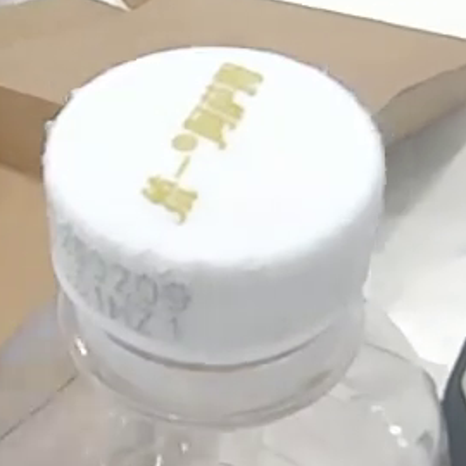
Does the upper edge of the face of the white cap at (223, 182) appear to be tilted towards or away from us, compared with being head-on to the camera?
away
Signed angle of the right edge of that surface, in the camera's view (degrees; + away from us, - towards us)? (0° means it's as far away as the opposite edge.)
2
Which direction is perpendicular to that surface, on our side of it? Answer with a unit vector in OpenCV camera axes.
(0.03, -0.66, -0.75)
